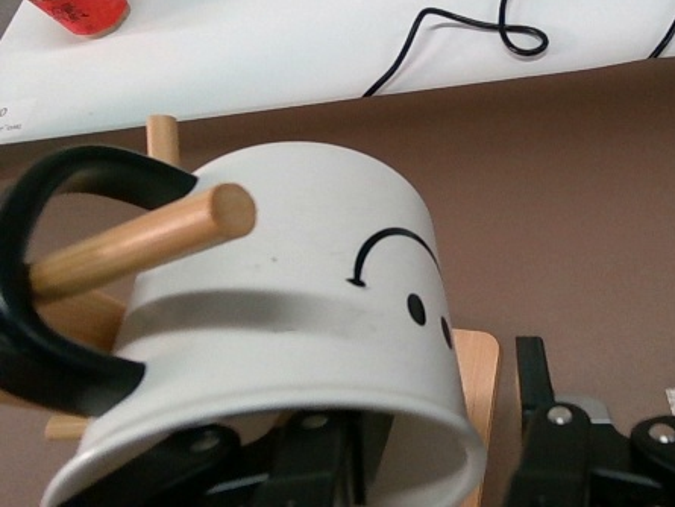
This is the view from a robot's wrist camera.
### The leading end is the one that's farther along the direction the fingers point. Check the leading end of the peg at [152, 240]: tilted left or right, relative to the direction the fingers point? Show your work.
Ends: left [30, 289]; right [254, 199]
Axis, right to left (right, down, forward): (-0.72, 0.22, 0.66)
Fingers: (0.25, -0.25, 0.93)
Result: left

